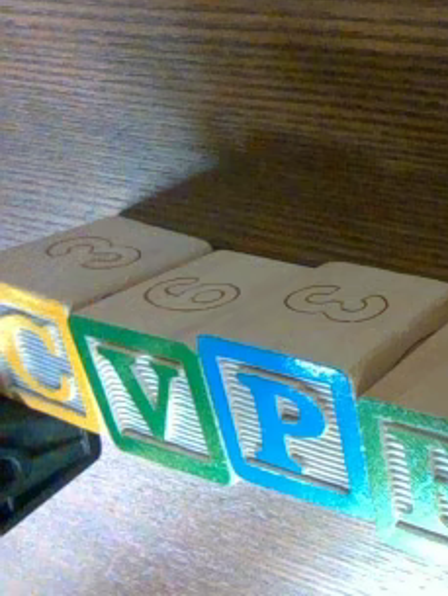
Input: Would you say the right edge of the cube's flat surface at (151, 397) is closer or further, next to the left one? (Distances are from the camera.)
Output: closer
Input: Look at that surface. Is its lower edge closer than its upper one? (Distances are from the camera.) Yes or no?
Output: no
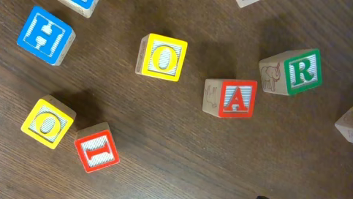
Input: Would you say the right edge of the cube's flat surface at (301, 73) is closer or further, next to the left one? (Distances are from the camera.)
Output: further
